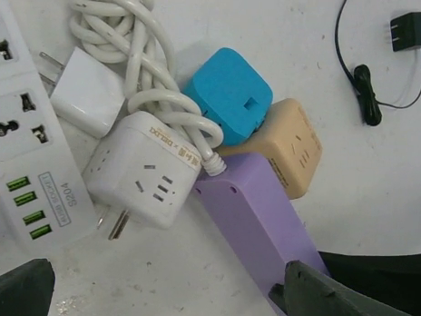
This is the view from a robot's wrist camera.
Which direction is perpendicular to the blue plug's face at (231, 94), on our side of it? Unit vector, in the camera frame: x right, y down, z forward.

(0.52, -0.20, -0.83)

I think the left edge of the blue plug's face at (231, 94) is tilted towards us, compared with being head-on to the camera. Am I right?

yes

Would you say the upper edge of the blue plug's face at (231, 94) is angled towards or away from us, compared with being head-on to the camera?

away

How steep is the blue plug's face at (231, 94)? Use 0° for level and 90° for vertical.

8°

